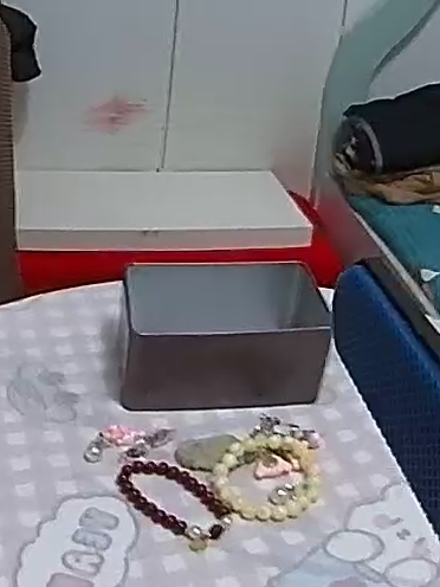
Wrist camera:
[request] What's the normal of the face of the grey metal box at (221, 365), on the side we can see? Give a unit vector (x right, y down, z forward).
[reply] x=0.17, y=0.53, z=-0.83
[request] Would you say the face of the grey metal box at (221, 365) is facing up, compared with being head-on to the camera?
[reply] no
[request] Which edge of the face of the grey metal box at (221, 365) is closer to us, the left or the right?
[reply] left
